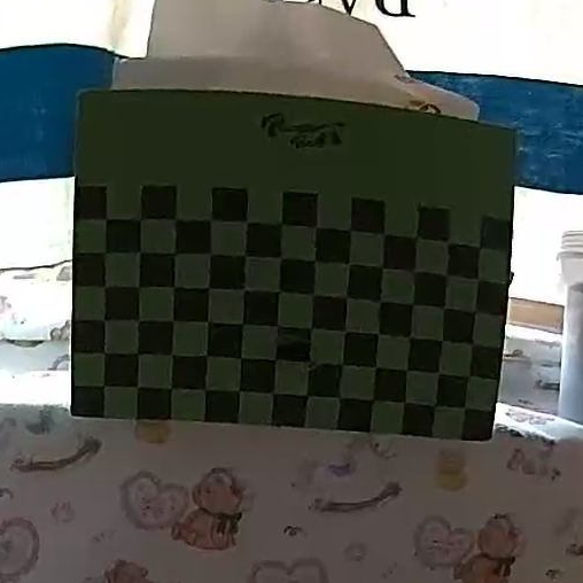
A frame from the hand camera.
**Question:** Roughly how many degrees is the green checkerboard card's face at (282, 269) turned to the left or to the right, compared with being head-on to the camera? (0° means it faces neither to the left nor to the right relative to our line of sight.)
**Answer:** right by 5 degrees

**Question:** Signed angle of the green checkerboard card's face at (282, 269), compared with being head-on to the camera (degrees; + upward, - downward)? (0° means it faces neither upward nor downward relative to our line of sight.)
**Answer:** 0

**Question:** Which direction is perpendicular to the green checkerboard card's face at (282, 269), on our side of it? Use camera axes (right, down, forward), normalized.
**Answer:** x=0.11, y=0.04, z=-0.99

